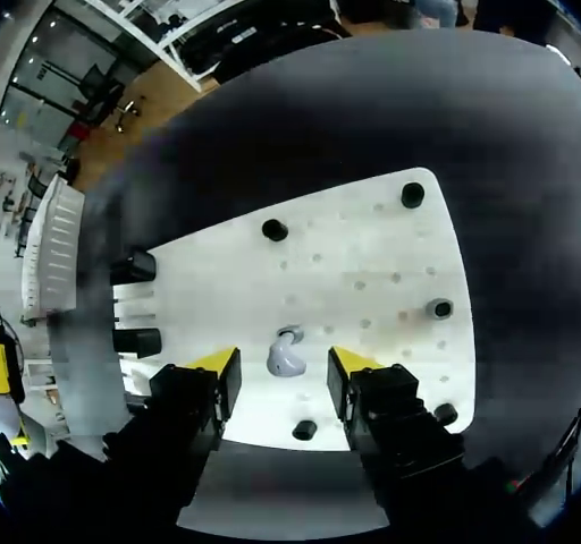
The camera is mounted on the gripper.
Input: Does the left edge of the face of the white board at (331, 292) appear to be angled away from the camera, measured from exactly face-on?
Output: yes
